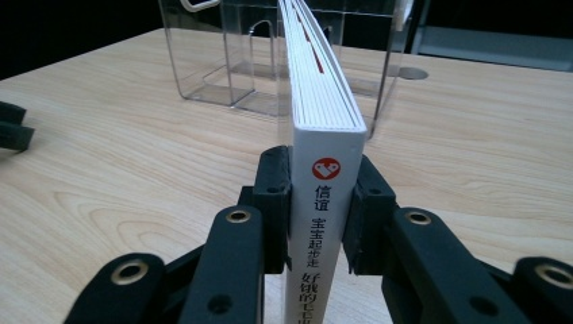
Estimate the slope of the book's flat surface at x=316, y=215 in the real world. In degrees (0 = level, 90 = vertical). 84 degrees
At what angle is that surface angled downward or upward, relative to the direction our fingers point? 14 degrees downward
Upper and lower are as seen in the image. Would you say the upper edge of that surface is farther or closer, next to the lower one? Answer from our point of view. Closer
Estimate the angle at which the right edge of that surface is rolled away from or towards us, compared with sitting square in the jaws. 1 degree away from us
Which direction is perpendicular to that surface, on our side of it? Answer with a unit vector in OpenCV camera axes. x=0.02, y=0.53, z=-0.85
